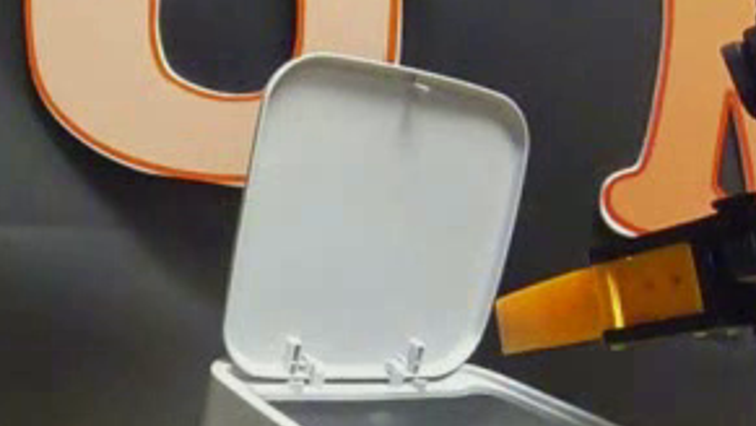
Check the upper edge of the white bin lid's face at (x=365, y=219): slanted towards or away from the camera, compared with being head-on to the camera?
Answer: Towards.
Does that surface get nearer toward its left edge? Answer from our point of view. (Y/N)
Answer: Y
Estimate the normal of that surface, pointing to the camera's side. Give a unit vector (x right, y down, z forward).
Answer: (0.58, 0.17, -0.80)
